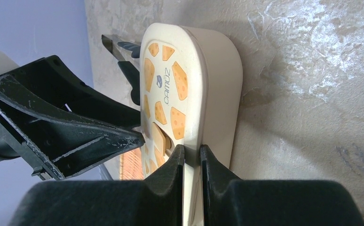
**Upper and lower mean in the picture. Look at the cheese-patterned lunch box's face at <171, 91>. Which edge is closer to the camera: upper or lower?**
Upper

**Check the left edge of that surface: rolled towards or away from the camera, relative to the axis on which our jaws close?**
Away

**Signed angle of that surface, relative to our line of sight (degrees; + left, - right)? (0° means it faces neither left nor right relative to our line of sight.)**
62

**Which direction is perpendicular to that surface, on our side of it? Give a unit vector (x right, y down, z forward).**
(-0.85, 0.13, -0.50)

